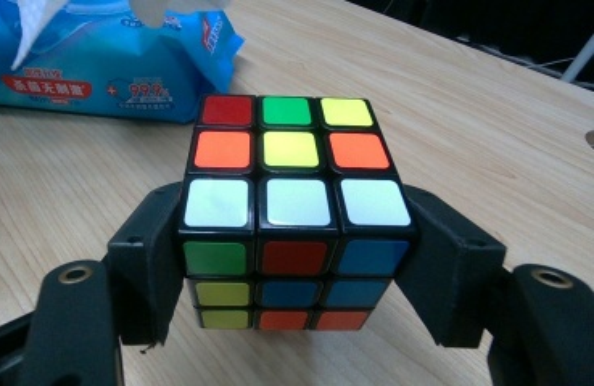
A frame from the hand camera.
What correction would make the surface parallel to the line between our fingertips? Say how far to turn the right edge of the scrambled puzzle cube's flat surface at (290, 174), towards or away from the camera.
turn it towards the camera by 2 degrees
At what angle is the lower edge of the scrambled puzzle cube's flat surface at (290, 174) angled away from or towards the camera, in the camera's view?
towards by 41 degrees
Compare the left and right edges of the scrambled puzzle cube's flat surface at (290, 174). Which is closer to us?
left
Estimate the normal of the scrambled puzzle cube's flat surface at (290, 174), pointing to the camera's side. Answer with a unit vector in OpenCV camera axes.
(0.14, -0.61, -0.78)
